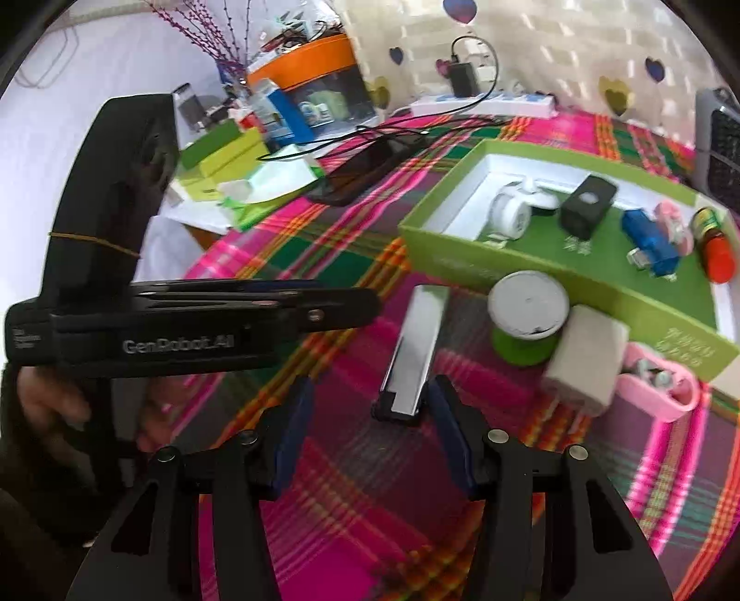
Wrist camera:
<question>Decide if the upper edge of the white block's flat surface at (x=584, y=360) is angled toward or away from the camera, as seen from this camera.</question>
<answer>away from the camera</answer>
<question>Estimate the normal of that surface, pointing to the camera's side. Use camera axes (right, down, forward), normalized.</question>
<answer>x=-0.33, y=-0.57, z=-0.75</answer>
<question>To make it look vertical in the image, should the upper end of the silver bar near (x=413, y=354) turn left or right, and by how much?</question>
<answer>turn it 16° left</answer>
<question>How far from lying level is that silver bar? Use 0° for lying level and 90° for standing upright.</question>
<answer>2°</answer>
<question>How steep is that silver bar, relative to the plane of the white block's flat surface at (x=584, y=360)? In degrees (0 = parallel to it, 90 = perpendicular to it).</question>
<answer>2°</answer>
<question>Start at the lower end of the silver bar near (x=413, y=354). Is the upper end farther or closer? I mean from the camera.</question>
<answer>farther</answer>
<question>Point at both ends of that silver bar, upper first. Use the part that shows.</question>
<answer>(x=433, y=283) and (x=391, y=424)</answer>
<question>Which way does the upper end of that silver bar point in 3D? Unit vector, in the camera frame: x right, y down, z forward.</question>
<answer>x=0.32, y=-0.80, z=0.51</answer>
